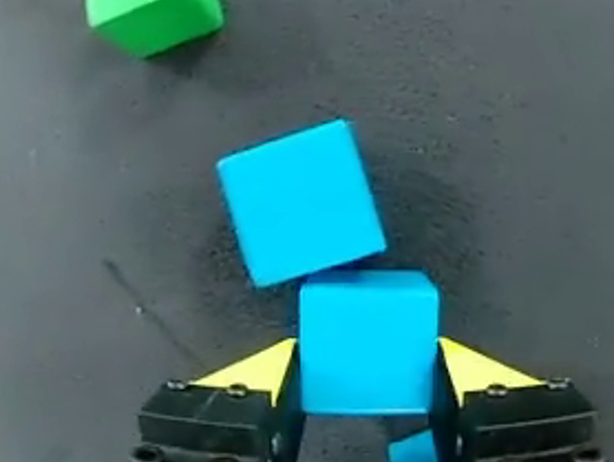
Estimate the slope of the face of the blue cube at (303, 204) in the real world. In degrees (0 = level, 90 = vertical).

1°

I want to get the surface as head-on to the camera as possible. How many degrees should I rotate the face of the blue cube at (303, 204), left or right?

Turn it right by 8°

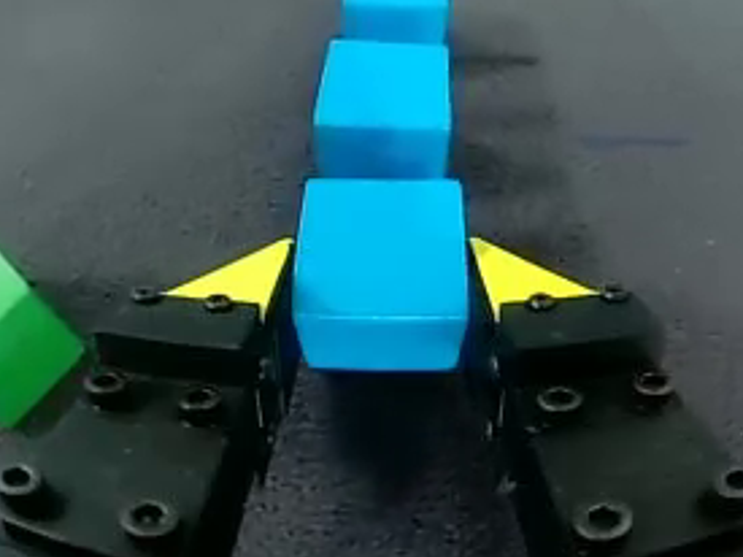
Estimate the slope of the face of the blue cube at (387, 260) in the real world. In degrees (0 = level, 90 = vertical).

1°

